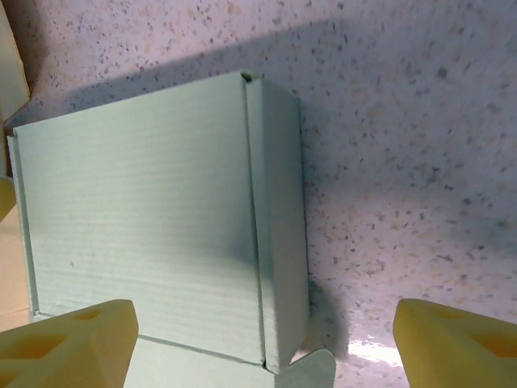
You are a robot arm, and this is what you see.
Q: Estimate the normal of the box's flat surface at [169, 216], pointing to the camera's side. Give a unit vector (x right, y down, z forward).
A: [-0.45, 0.08, -0.89]
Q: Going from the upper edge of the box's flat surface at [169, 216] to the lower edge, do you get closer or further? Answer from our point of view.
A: further
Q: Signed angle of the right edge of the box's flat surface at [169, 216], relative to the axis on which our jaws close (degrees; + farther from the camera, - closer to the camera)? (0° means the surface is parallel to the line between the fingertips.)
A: -26
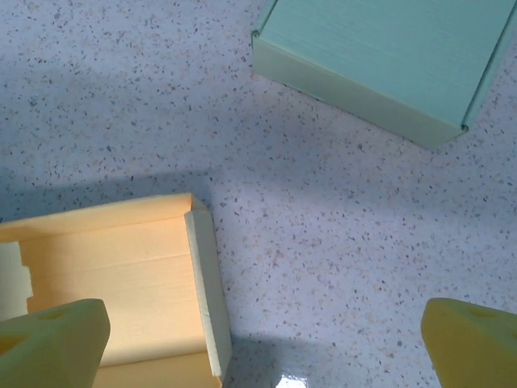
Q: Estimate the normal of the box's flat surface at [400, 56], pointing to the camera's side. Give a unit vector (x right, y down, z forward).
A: [-0.04, -0.11, -0.99]
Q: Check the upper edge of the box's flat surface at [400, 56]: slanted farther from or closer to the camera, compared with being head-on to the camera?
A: farther from the camera
